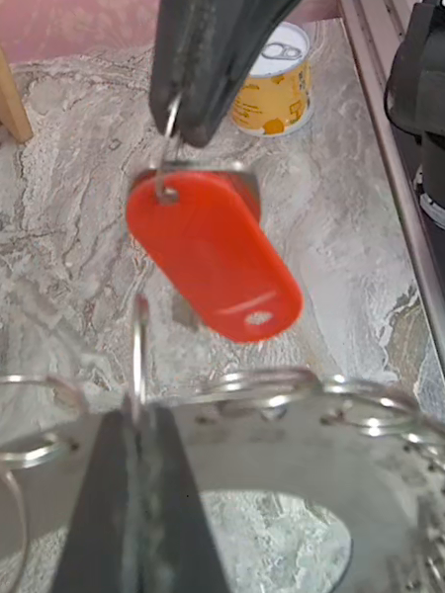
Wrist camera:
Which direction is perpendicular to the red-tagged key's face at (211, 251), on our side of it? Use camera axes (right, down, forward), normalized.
(0.02, 0.76, -0.64)
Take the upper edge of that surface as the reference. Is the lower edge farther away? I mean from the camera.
yep
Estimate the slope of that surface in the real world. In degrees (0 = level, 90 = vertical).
87 degrees
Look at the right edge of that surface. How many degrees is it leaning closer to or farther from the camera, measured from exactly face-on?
1 degree farther from the camera
